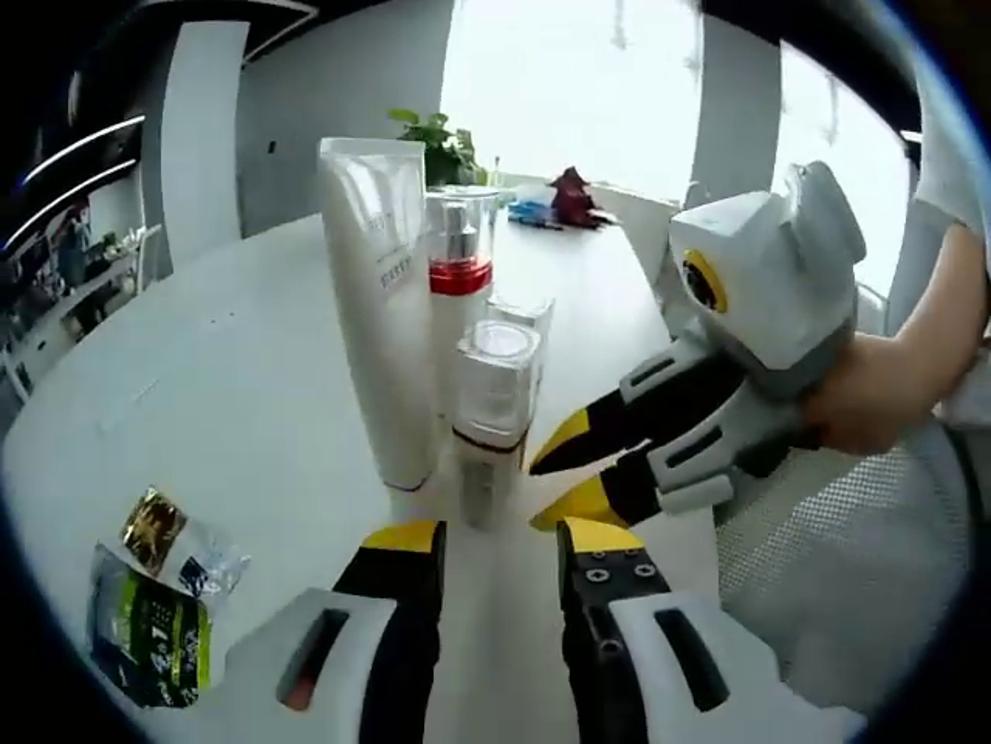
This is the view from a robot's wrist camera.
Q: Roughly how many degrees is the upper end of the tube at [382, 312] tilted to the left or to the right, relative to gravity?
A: to the left by 2 deg
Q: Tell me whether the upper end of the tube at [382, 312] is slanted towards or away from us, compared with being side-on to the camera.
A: towards us
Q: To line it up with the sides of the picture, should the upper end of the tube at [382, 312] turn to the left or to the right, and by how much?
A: turn it to the right by 8 deg
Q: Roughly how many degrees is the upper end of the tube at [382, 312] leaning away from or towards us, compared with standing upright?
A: away from us by 1 deg
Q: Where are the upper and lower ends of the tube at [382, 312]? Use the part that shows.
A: [369, 131] and [419, 490]
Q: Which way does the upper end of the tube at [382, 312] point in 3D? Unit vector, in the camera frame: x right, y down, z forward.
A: [0.03, -0.80, -0.59]
